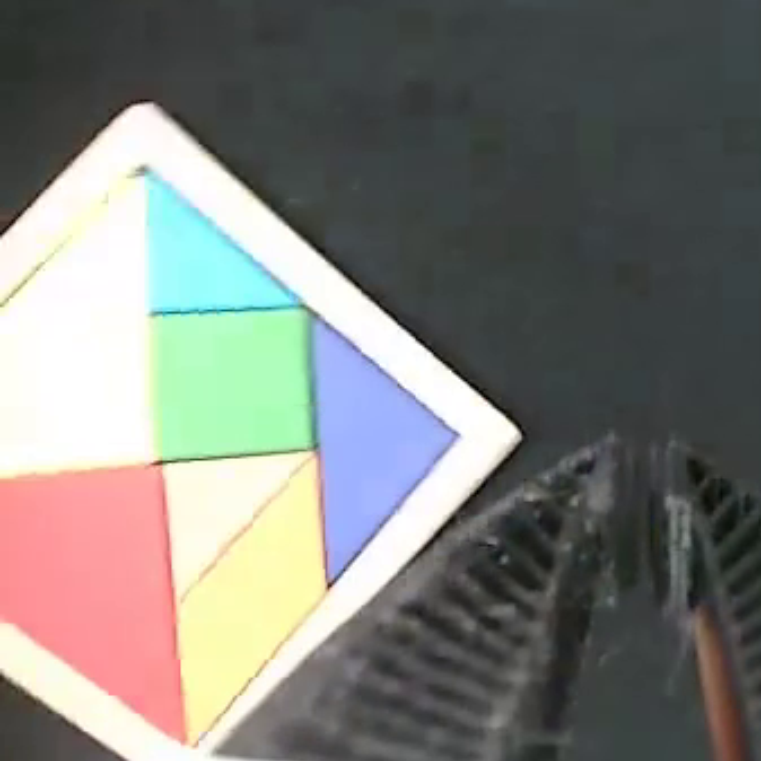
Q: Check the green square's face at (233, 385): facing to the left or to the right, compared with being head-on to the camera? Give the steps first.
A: Normal (right, down, forward): x=-0.07, y=0.07, z=-0.99
Result: To the left.
